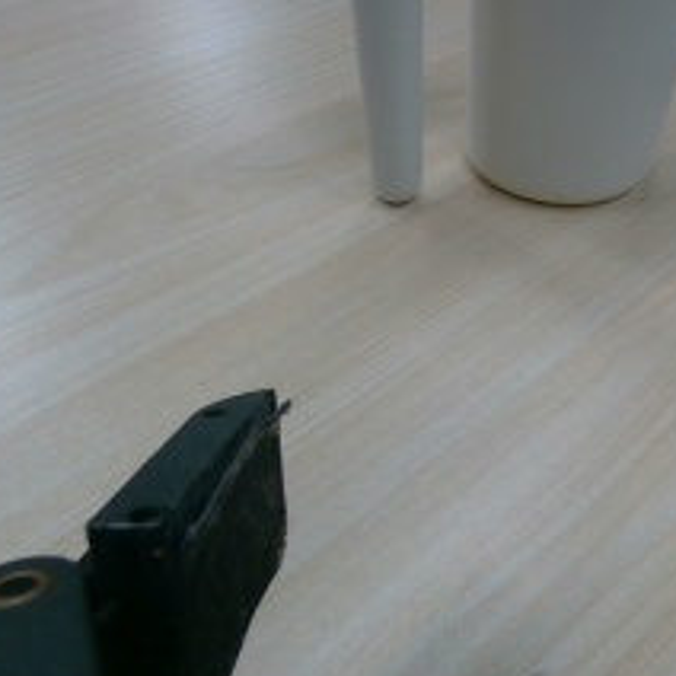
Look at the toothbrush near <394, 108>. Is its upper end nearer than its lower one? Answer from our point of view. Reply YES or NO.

YES

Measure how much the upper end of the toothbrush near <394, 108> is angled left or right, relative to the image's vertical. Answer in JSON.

{"direction": "left", "degrees": 2}

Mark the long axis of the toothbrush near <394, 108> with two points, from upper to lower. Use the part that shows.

<390, 1> and <398, 205>

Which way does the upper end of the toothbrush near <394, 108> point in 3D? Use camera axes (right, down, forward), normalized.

(-0.10, -0.65, -0.75)

